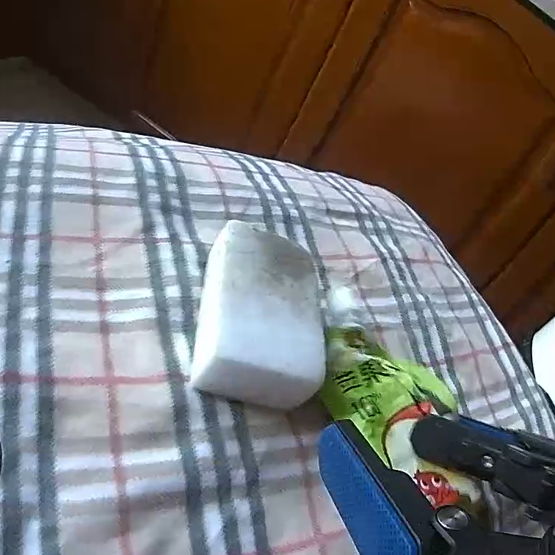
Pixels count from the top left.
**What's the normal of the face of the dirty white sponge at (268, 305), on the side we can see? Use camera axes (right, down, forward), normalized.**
[0.43, -0.65, -0.63]

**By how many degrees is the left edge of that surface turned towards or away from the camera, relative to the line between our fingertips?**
13° towards

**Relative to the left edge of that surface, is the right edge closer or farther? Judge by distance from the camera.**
farther

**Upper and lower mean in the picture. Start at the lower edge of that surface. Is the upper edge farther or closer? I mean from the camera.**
farther

